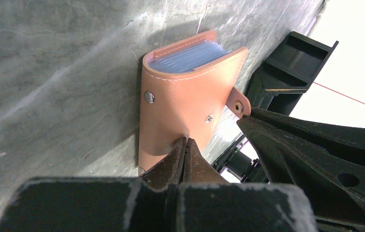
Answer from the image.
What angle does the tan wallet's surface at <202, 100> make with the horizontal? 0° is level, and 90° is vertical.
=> 6°
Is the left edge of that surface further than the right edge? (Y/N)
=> N
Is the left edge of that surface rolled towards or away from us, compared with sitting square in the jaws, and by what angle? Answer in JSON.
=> {"direction": "towards", "degrees": 46}
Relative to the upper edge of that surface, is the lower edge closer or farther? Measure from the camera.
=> Farther
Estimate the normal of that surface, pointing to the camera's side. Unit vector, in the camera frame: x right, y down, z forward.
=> [0.69, 0.57, -0.45]
